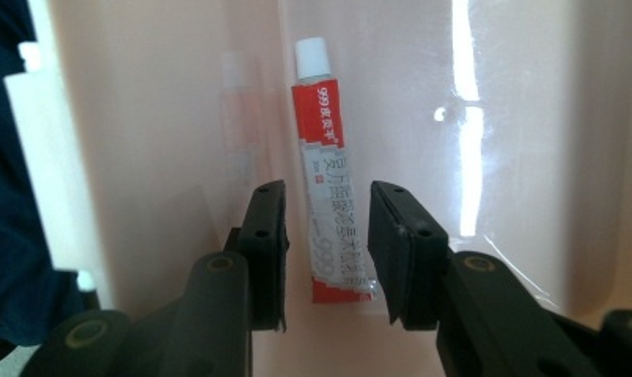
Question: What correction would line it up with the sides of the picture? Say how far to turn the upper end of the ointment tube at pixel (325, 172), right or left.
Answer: Turn it right by 6°

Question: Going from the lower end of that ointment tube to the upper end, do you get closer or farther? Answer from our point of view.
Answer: Closer

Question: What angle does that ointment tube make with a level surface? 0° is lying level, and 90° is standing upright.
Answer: 4°

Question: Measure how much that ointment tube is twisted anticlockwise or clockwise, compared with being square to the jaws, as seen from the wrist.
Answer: Anticlockwise by 8°

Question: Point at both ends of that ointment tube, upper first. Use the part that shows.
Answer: (310, 37) and (340, 303)

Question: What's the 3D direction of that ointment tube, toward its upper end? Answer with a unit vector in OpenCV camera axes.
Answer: [-0.12, -0.96, -0.26]

